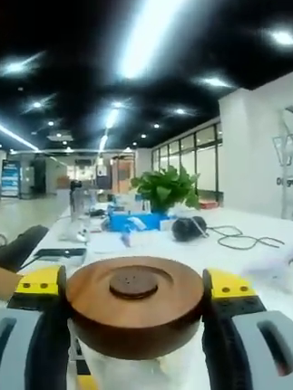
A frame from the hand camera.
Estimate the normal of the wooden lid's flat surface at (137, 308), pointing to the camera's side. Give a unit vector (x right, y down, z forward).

x=-0.01, y=-0.96, z=-0.27

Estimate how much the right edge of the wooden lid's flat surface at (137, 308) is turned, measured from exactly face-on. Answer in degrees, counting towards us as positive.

2

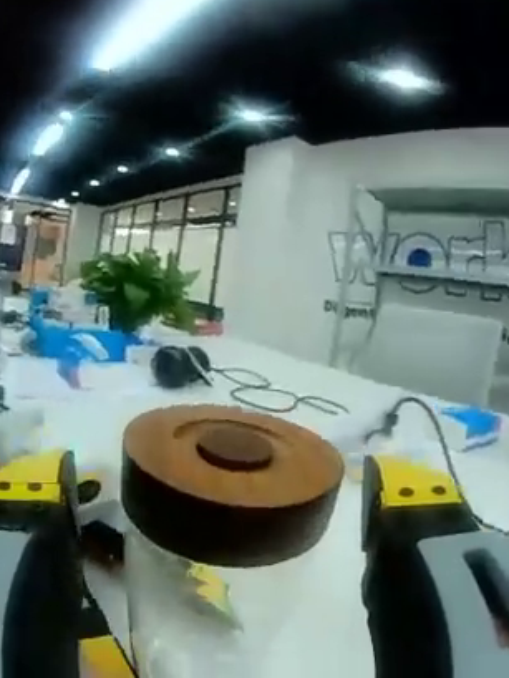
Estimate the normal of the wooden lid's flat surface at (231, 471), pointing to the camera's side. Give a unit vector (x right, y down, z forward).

x=0.16, y=-0.97, z=-0.20

